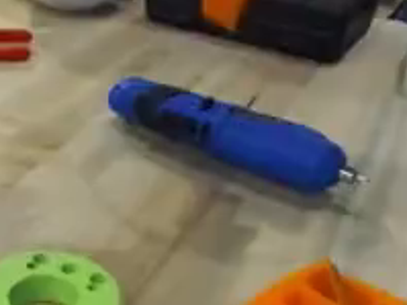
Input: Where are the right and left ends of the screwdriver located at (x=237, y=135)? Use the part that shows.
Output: (x=365, y=183) and (x=111, y=88)
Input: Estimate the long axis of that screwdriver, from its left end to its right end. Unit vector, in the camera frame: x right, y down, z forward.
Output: x=0.82, y=0.33, z=-0.47
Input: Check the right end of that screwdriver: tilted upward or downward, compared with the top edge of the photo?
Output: Down.
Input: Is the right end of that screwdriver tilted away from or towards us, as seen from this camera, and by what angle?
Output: Towards by 27 deg.
